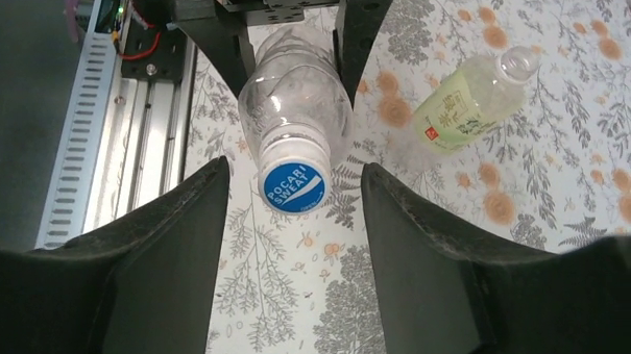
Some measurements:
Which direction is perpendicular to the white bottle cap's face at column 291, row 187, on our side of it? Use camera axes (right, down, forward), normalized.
x=0.10, y=0.51, z=-0.86
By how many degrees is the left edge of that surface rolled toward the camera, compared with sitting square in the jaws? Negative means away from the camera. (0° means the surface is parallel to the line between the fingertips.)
4
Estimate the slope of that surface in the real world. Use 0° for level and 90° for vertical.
46 deg
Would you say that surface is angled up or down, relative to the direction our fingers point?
up
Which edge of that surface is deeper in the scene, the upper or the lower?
lower
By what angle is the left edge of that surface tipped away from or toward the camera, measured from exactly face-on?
3 deg toward
